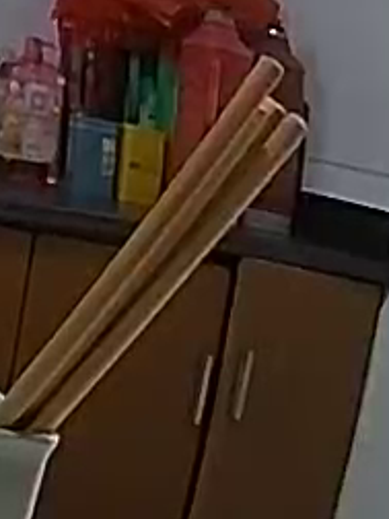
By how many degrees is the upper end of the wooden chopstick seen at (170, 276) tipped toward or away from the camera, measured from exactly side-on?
toward the camera by 4 degrees

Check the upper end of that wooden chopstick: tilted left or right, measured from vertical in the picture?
right

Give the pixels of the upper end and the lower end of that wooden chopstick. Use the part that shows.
(293, 113) and (37, 434)

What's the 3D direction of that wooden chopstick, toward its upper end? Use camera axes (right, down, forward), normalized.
(0.66, -0.75, -0.04)

